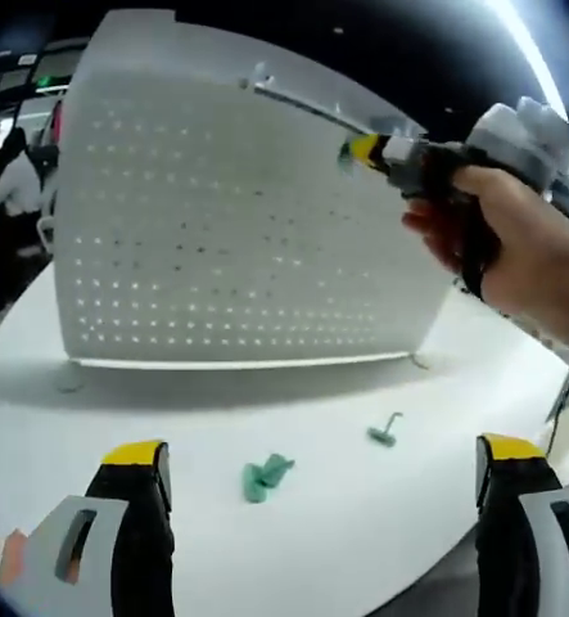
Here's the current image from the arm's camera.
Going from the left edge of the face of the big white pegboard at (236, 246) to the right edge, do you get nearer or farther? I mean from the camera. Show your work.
Normal (right, down, forward): [0.36, 0.49, -0.79]
Result: farther
